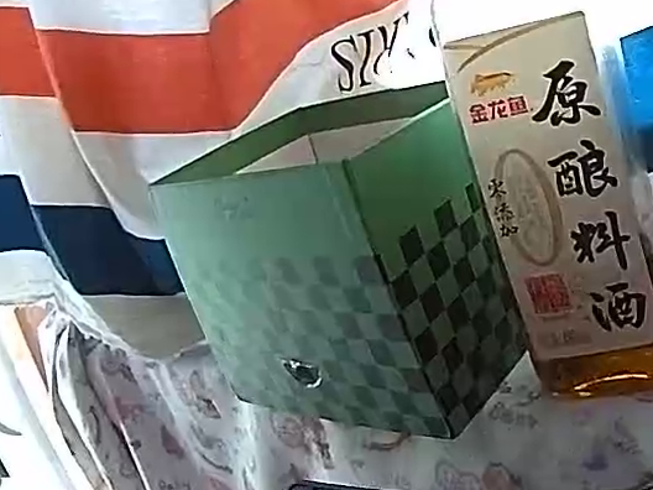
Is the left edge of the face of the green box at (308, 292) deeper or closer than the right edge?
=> Deeper
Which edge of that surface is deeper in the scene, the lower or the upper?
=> Lower
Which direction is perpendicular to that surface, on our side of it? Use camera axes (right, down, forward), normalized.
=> (-0.66, 0.46, -0.60)
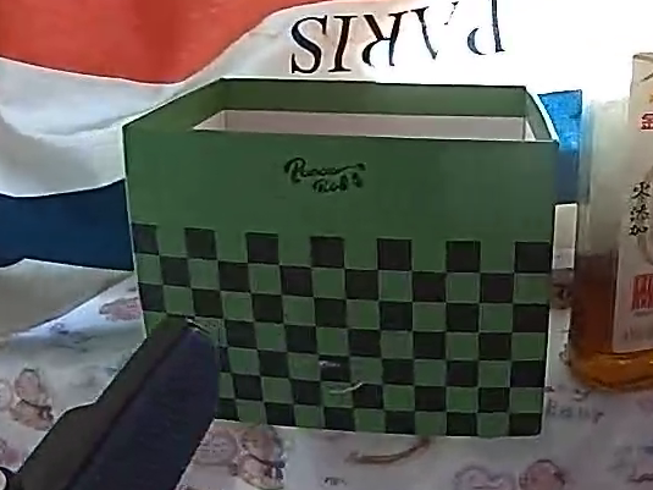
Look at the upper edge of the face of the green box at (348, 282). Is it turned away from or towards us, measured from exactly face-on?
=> Towards
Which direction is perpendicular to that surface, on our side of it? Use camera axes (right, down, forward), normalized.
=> (-0.18, 0.37, -0.91)
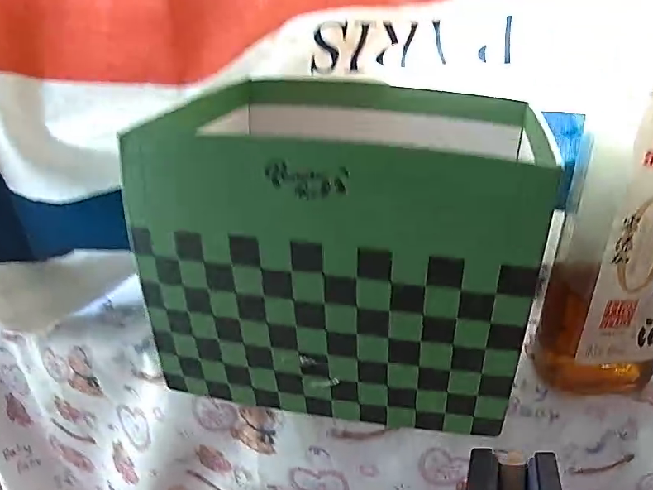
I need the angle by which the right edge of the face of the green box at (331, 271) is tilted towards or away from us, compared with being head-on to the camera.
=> 17 degrees towards
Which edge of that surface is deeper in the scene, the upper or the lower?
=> Lower
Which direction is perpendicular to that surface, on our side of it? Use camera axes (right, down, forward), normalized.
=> (-0.27, 0.45, -0.85)
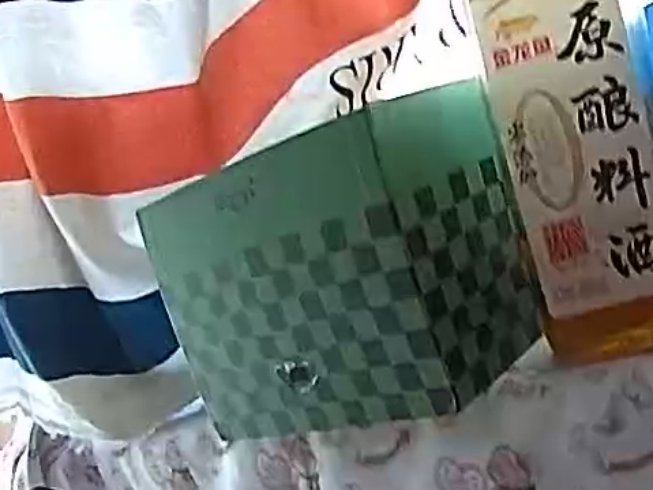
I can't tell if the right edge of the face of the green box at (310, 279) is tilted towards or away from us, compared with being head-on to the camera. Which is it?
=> Towards
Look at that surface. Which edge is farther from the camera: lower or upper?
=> Lower
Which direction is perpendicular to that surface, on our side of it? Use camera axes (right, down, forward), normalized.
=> (-0.63, 0.32, -0.71)
